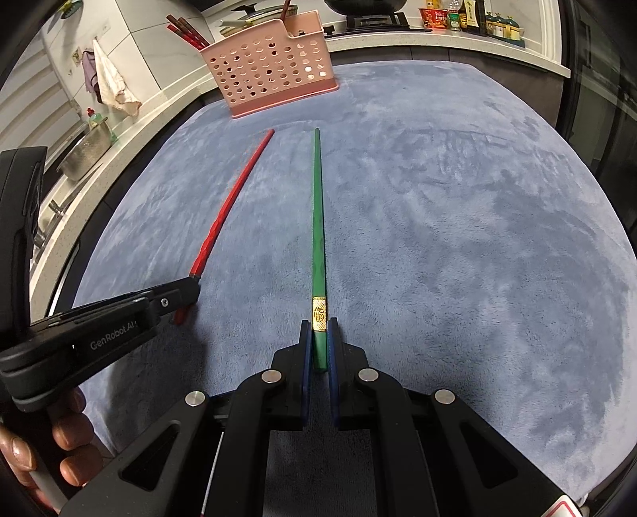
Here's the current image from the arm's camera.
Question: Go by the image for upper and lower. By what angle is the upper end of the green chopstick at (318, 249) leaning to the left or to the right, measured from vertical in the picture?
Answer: left by 1°

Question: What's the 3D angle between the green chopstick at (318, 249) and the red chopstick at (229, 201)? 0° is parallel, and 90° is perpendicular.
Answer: 12°

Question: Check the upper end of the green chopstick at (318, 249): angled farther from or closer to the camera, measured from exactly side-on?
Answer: farther

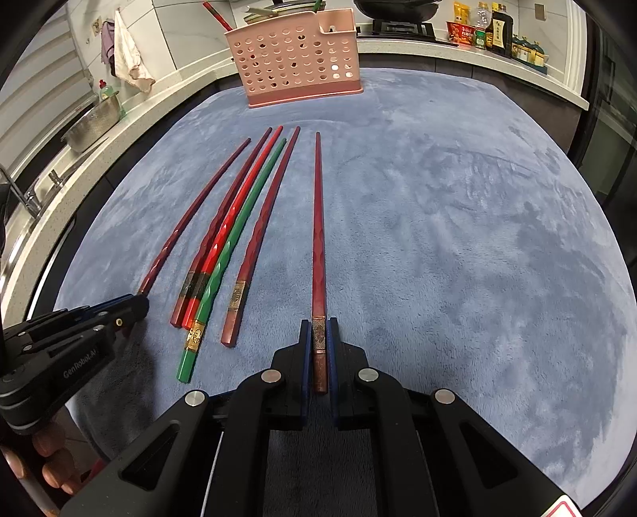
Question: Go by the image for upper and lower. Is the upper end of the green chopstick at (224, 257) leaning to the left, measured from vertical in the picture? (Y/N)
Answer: N

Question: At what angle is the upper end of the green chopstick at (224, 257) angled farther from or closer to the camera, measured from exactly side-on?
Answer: farther by 35°

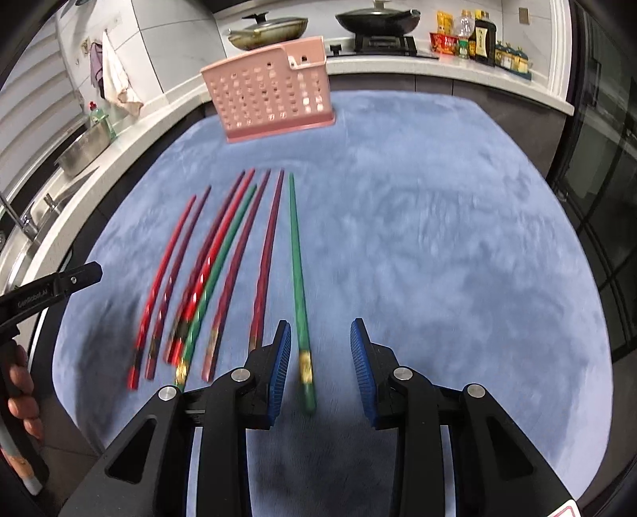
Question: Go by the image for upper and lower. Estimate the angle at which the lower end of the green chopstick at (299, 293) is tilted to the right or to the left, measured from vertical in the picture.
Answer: right by 5°

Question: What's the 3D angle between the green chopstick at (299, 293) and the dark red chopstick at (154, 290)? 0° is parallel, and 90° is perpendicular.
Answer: 6°

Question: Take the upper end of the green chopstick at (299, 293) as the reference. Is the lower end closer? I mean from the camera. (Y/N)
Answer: Y

